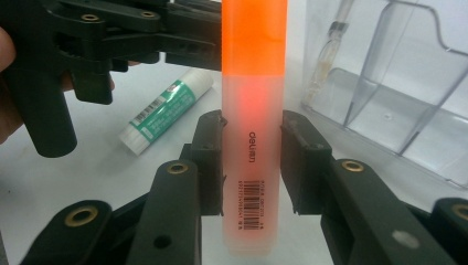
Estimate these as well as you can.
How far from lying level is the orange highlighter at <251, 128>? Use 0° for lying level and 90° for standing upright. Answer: 44°.
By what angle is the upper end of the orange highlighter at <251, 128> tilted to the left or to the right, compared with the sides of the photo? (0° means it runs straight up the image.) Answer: 1° right.
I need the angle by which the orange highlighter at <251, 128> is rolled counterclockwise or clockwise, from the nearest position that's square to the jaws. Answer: 0°.
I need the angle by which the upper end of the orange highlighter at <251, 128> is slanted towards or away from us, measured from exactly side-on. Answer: 12° towards.
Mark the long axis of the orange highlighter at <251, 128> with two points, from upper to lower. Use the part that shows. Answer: <253, 0> and <248, 255>
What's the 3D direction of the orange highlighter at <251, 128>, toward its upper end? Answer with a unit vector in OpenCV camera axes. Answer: [0.00, -0.98, -0.18]
